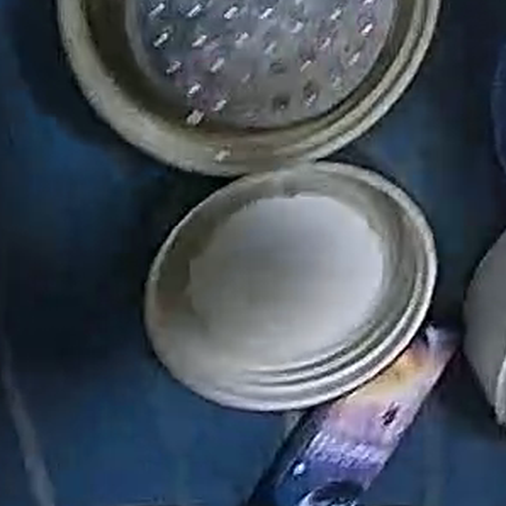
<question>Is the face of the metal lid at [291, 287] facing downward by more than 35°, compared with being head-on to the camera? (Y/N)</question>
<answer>N</answer>
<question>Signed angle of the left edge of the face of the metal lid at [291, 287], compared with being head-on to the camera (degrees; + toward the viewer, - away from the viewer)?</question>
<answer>7</answer>
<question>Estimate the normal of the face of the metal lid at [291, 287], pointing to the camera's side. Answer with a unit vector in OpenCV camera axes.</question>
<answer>[0.07, 0.36, -0.93]</answer>
